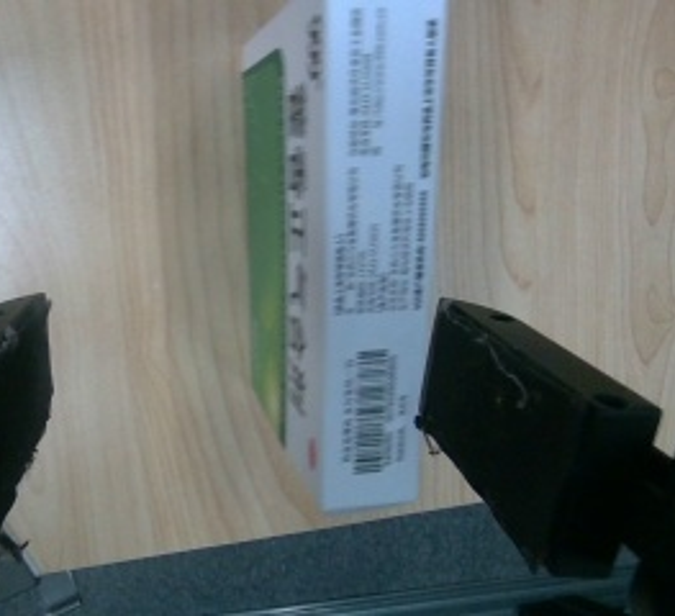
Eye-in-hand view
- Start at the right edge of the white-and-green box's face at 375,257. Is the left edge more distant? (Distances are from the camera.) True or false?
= False.
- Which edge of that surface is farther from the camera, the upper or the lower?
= Lower.
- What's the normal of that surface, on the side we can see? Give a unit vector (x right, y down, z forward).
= (0.31, 0.26, -0.91)
